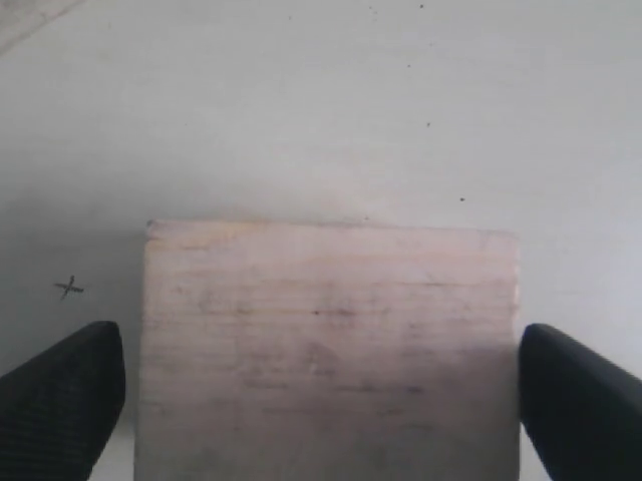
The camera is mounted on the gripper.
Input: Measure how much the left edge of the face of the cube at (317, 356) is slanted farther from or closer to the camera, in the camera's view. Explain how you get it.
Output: Normal (right, down, forward): [0.06, -0.03, -1.00]
Result: Closer by 3 degrees
